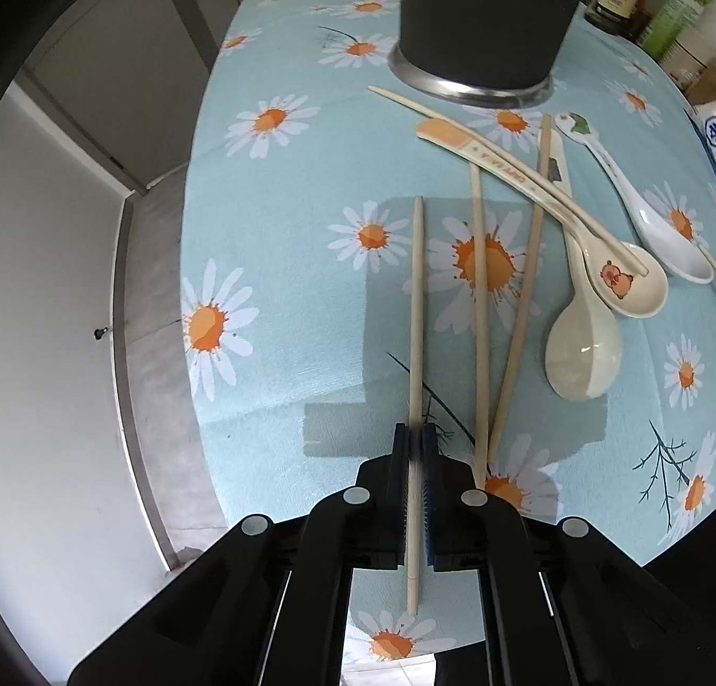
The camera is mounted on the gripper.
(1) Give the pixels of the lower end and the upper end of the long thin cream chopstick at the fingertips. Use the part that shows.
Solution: (x=413, y=615) and (x=418, y=196)
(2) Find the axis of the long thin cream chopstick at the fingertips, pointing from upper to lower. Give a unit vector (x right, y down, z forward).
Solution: x=-0.04, y=0.99, z=-0.14
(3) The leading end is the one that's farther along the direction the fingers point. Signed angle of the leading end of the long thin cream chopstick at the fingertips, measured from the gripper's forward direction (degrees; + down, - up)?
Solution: -68
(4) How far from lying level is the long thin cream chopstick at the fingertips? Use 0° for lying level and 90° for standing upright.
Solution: 0°
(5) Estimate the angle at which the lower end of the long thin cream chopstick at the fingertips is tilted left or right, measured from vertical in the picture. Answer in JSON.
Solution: {"direction": "left", "degrees": 1}
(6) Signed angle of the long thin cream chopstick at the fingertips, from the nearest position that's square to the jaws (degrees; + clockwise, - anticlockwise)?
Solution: 0
